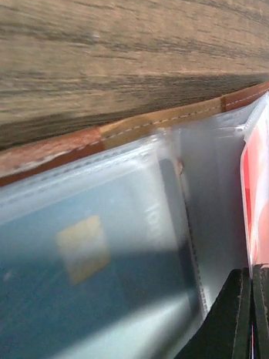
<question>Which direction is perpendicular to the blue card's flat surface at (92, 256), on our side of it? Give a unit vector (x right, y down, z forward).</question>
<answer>(0.64, 0.09, -0.76)</answer>
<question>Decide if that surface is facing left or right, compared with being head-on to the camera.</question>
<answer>Right.</answer>
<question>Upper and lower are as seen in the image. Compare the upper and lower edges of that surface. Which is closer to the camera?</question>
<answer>Upper.</answer>
